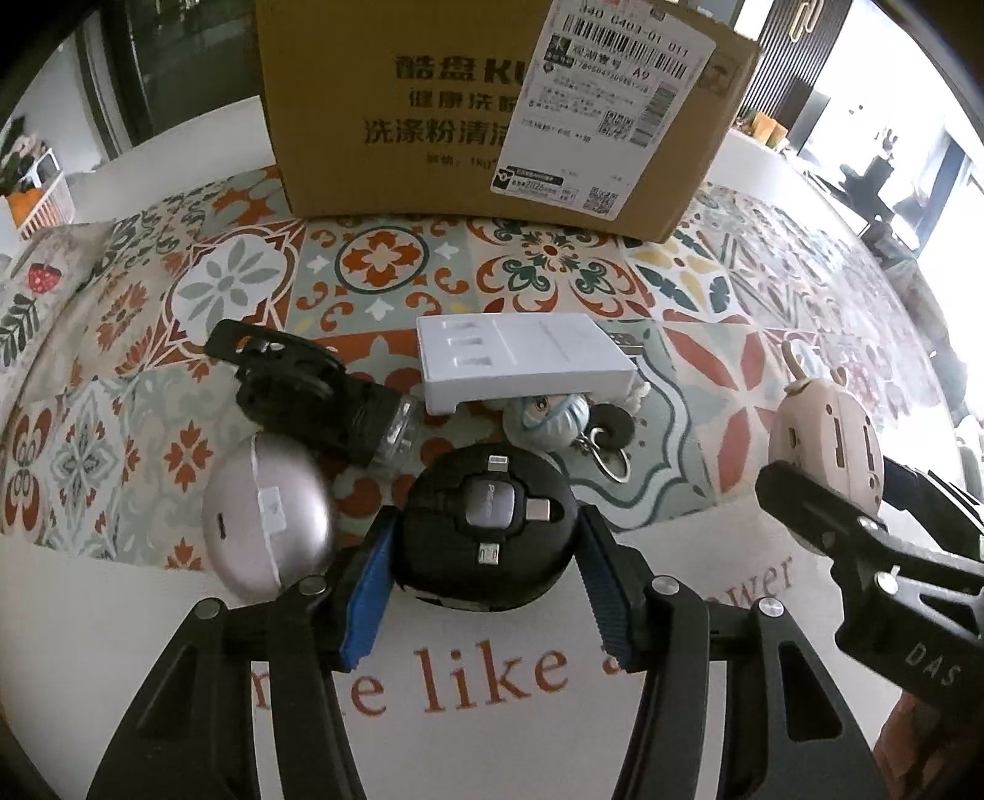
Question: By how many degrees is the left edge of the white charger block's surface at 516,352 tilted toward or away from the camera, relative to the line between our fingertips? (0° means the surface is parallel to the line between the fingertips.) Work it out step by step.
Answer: Normal (right, down, forward): [0.08, -0.78, -0.62]
Line between the fingertips: [1.00, 0.01, 0.02]
Result: toward the camera by 3°

